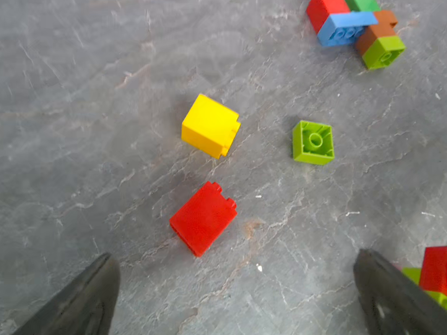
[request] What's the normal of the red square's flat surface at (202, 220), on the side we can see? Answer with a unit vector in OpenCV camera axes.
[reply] [0.16, -0.28, -0.95]
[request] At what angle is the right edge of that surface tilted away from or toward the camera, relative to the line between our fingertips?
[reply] 12° away from the camera.
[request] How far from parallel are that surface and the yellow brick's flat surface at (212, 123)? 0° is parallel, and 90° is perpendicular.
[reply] 1°.
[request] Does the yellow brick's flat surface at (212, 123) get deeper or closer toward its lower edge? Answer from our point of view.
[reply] Closer.
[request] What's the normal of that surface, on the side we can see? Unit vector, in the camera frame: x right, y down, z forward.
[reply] [0.16, -0.26, -0.95]
